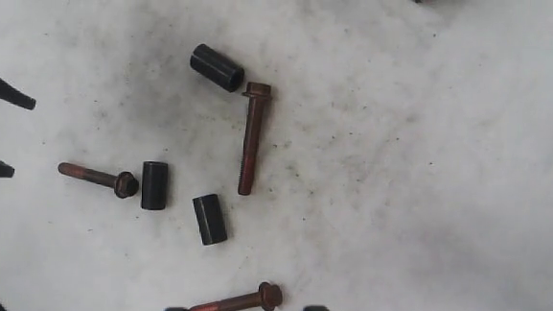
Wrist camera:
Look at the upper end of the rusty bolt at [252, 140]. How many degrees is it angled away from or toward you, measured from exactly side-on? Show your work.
Ends: upper [260, 83]; lower [244, 195]
Axis, lower to upper (right, down, forward): (0.15, -0.98, -0.15)
Result: toward by 7°
